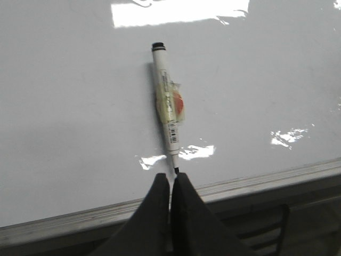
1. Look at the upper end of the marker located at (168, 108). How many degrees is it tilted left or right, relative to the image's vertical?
8° left
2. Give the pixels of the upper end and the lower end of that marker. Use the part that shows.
(158, 42) and (177, 173)
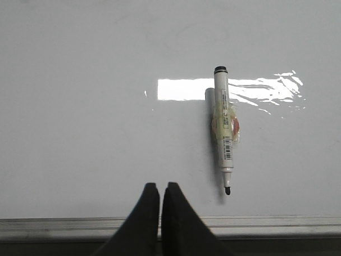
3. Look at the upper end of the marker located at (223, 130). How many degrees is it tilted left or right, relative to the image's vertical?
3° left
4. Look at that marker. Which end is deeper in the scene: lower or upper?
upper
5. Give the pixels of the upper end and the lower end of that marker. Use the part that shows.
(220, 66) and (227, 194)
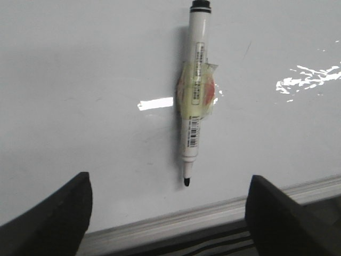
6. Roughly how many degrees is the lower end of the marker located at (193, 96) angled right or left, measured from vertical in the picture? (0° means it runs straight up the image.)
5° left
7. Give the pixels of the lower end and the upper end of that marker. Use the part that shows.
(186, 185) and (201, 0)
